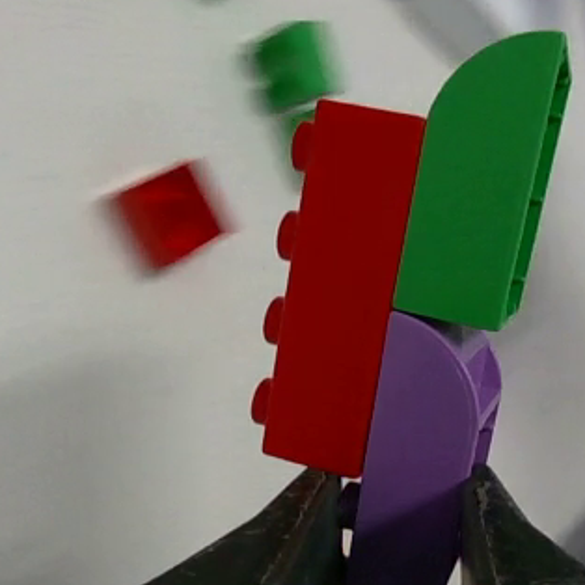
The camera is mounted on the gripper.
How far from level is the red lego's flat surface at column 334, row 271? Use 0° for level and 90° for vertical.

65 degrees

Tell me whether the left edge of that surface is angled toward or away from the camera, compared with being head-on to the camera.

away from the camera

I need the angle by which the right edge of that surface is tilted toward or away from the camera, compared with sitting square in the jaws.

8 degrees toward the camera

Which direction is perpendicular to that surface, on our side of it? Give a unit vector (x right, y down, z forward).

x=-0.32, y=0.06, z=-0.95

